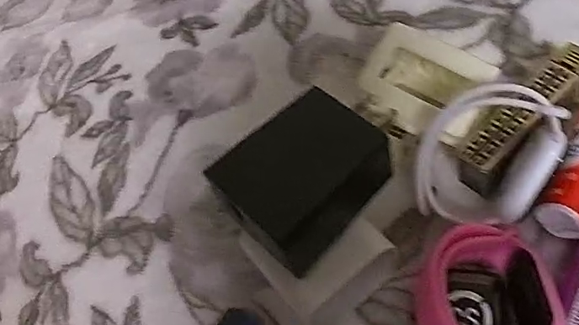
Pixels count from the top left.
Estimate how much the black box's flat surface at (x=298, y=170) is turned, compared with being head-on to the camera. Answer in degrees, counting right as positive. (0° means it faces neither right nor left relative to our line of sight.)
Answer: -13
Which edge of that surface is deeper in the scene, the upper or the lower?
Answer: the upper edge
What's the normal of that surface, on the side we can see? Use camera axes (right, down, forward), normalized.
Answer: [-0.19, -0.59, -0.79]
